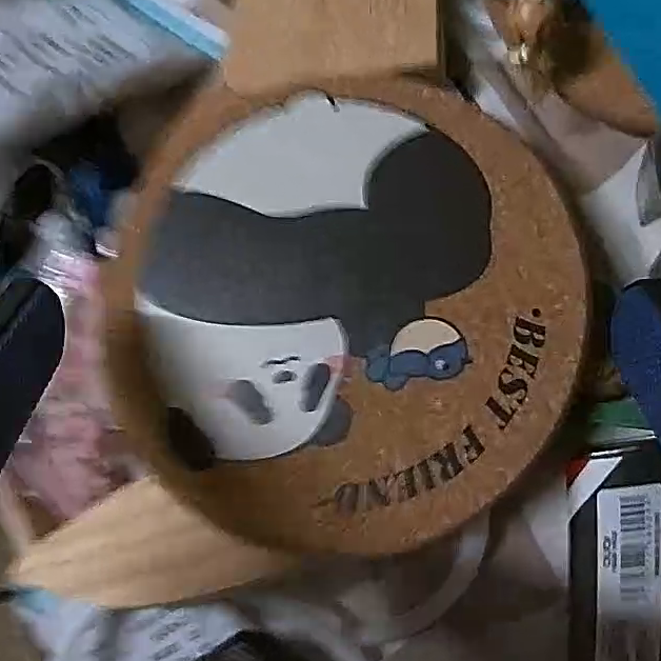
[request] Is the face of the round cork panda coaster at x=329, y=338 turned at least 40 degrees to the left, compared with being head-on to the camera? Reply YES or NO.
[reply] NO
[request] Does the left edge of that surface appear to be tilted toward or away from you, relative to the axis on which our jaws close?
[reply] away from me
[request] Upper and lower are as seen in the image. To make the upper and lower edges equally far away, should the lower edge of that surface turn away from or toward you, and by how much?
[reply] turn it away from me by 6 degrees
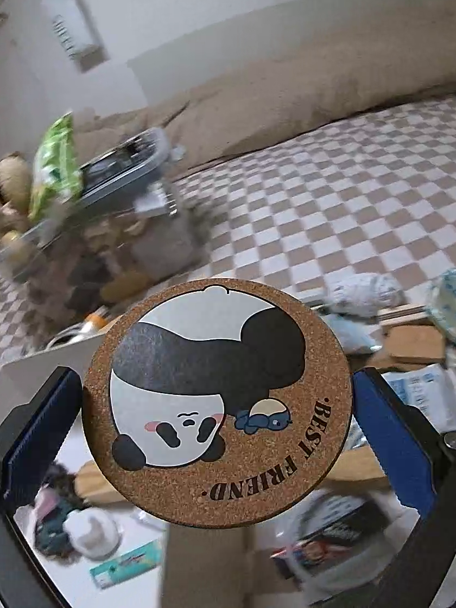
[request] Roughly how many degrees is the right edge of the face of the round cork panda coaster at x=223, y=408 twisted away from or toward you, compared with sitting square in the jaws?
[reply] toward me by 5 degrees
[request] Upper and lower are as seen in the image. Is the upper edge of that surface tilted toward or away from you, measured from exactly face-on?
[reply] away from me
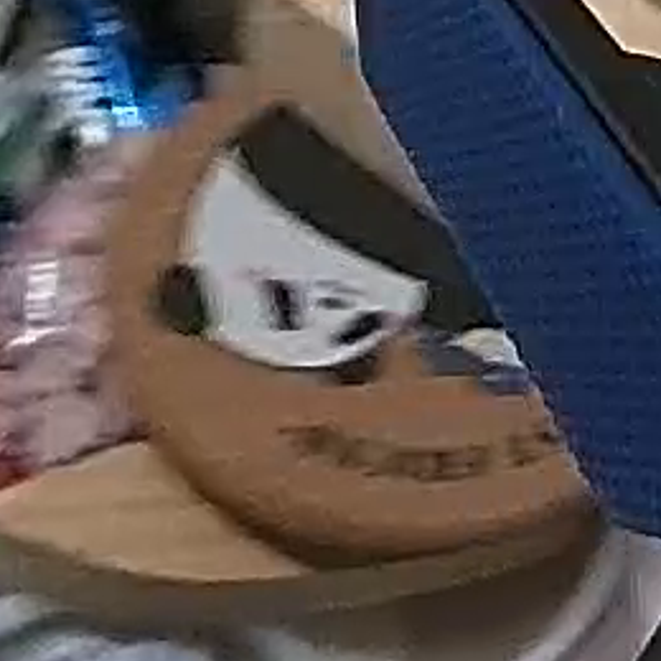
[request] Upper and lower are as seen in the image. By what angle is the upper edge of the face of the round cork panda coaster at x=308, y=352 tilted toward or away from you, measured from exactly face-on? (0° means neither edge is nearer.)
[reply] away from me by 32 degrees
